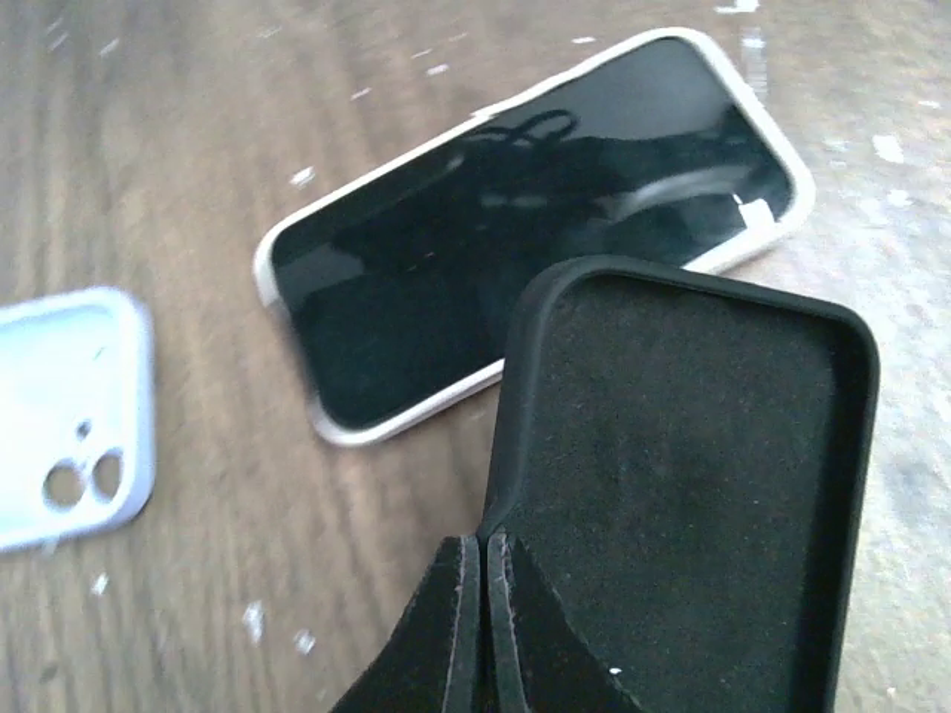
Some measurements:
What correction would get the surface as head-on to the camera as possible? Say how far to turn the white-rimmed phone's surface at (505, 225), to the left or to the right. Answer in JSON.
{"turn": "right", "degrees": 8}
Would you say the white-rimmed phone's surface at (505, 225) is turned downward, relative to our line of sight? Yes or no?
No
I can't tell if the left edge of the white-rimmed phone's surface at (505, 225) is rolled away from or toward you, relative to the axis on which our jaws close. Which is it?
Away
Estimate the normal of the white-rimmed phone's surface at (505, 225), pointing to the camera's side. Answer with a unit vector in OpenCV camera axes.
(-0.17, -0.22, -0.96)
